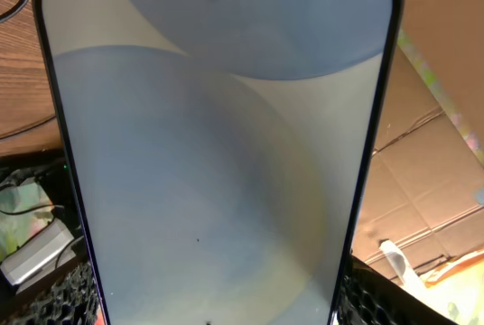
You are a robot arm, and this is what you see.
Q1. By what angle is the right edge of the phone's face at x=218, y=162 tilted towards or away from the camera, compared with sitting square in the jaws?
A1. Towards by 3 deg.

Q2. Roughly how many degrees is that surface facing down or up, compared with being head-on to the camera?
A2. Down by 22 deg.

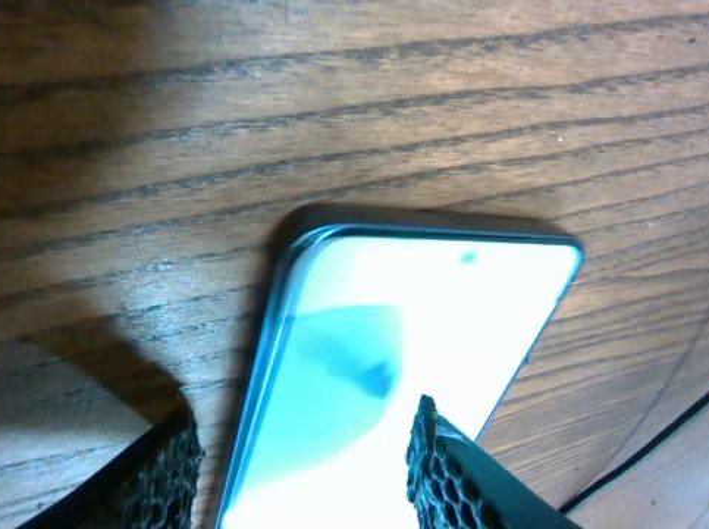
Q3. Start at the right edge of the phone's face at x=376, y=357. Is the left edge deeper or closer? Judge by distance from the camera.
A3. Closer.

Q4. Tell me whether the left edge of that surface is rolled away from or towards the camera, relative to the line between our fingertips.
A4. Towards.

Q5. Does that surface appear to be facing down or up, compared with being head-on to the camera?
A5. Down.

